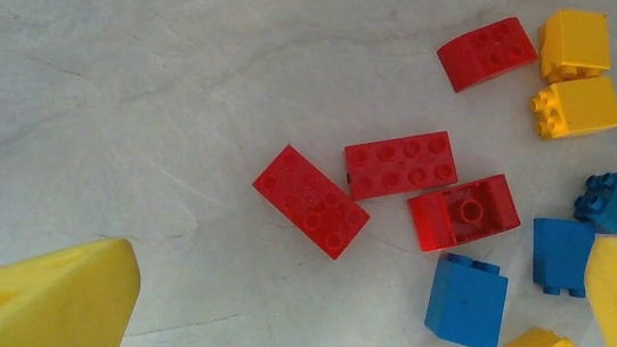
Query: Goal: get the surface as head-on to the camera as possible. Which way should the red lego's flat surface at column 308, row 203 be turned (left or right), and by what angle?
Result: Turn it right by 2°
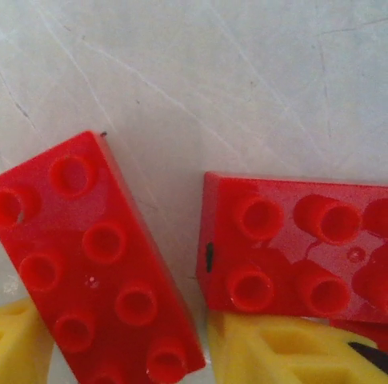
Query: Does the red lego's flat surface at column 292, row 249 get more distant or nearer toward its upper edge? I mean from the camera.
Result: Nearer
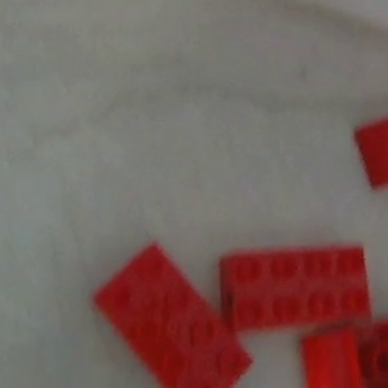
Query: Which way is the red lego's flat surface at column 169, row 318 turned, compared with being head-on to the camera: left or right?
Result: Right
